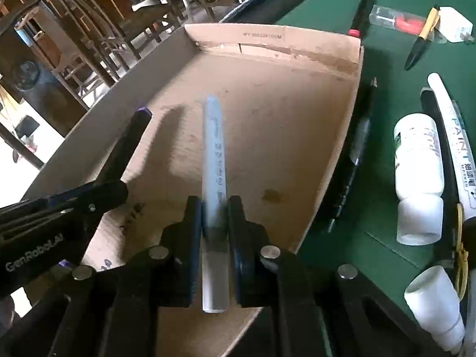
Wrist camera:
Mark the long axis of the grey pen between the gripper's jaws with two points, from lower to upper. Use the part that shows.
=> (216,313) and (212,95)
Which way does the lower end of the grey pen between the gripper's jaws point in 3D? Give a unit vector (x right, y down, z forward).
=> [0.07, 0.86, -0.51]
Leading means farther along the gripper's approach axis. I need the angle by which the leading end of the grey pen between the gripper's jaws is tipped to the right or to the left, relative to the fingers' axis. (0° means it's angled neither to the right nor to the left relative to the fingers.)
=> To the left by 1°.
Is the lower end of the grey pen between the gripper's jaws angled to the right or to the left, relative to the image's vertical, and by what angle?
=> To the right by 1°.
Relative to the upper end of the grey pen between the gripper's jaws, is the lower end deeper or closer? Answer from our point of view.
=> Closer.
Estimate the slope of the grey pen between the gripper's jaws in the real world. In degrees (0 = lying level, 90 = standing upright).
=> 3°.
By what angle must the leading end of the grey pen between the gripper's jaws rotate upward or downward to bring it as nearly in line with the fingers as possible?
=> Turn it downward by 35°.
